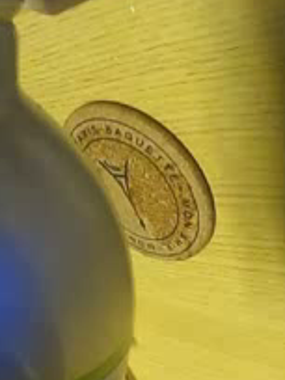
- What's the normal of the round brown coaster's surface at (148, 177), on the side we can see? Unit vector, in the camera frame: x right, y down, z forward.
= (-0.61, 0.50, -0.61)
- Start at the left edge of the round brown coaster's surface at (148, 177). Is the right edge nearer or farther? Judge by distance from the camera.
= nearer
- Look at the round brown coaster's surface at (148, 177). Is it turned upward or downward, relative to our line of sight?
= downward
